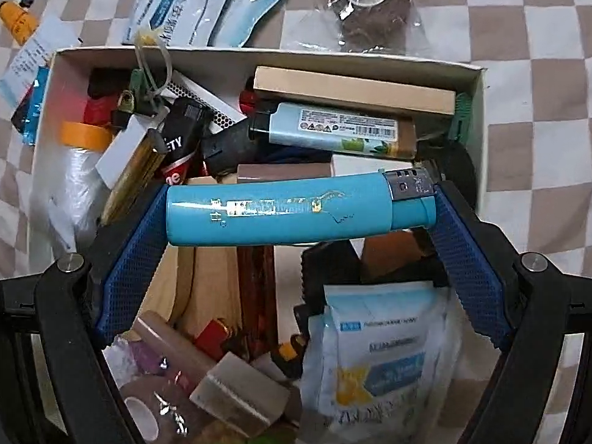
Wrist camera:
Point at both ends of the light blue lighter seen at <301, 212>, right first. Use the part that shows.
<435, 192> and <166, 221>
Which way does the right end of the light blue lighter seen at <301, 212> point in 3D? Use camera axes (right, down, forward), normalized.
(0.99, -0.10, -0.04)
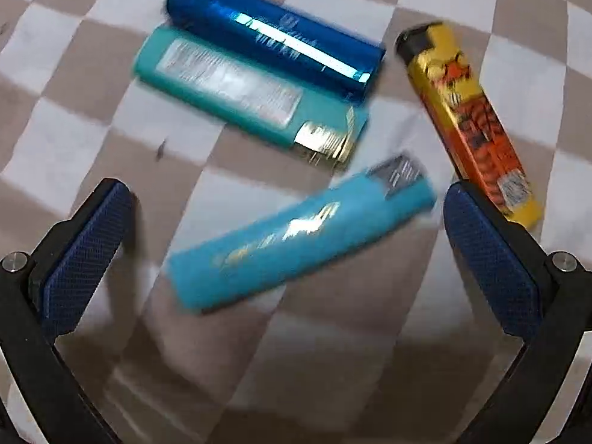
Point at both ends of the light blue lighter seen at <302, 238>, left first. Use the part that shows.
<174, 290> and <424, 173>
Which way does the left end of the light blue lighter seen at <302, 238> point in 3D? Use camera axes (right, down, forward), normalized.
(-0.90, 0.44, 0.02)
